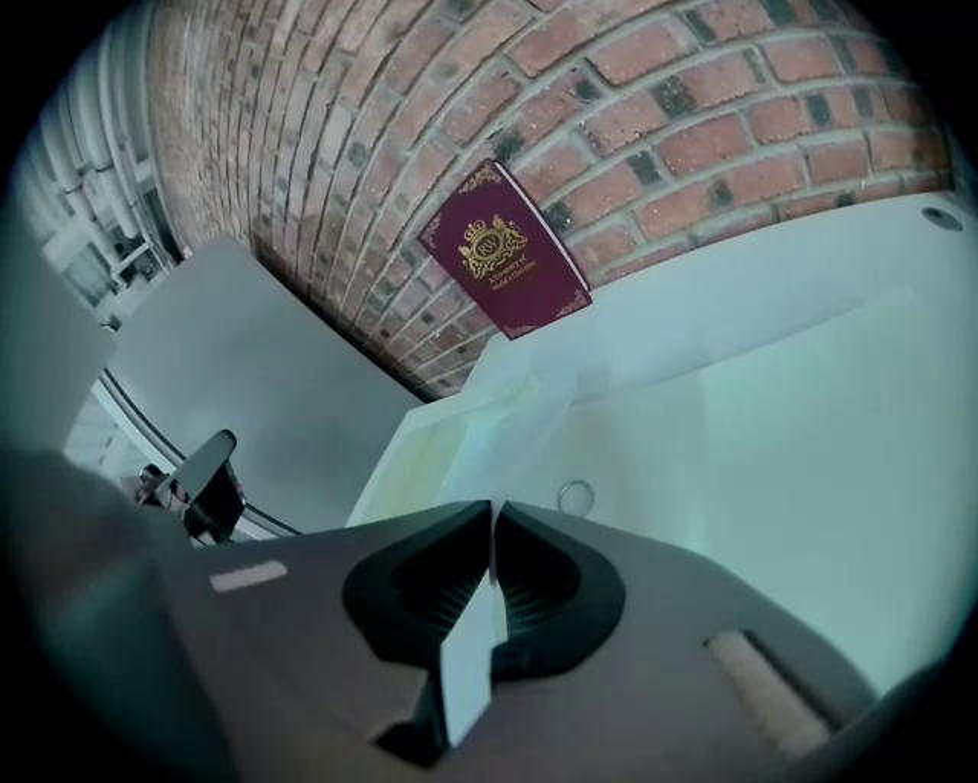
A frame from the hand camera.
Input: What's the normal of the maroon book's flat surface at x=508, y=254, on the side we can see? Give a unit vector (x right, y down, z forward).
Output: [-0.34, 0.77, -0.54]
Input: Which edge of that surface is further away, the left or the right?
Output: left
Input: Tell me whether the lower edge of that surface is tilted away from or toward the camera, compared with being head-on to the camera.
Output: away
